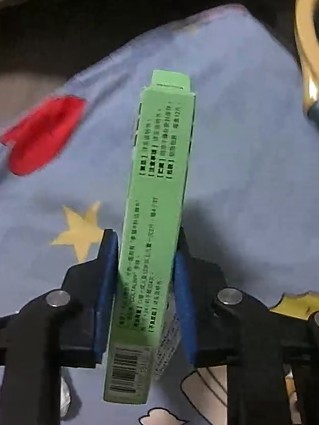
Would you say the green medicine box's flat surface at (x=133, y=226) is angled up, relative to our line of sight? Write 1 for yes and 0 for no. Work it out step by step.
Normal (right, down, forward): x=0.08, y=0.16, z=-0.98
Result: 0

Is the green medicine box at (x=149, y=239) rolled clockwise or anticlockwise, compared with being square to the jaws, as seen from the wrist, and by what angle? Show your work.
Ends: upper (x=172, y=71); lower (x=123, y=404)
Axis, lower to upper (right, down, forward): x=0.14, y=-0.98, z=-0.15
Fingers: x=-0.05, y=-0.40, z=0.91
Result: 8 degrees clockwise

